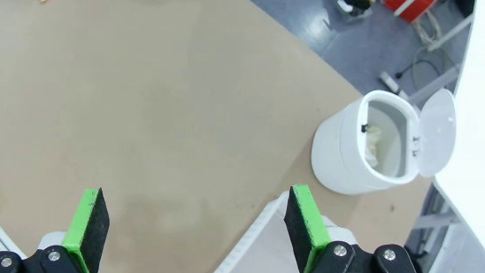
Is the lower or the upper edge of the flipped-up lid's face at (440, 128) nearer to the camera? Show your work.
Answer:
Normal (right, down, forward): (-0.99, -0.12, 0.08)
Result: the lower edge
